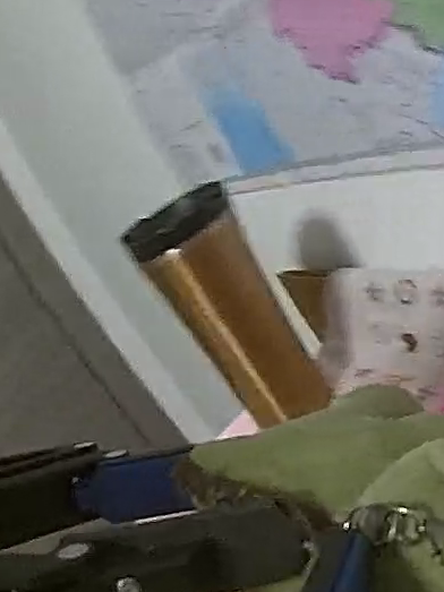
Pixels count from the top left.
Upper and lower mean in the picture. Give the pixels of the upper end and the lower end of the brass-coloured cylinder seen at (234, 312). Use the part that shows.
(173, 199) and (300, 423)
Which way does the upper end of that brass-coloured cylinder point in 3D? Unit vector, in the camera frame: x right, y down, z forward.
(-0.47, -0.80, -0.38)
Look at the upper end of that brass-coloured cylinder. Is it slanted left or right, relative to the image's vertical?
left
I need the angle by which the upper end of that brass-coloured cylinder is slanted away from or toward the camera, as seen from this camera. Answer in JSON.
{"direction": "toward", "degrees": 25}
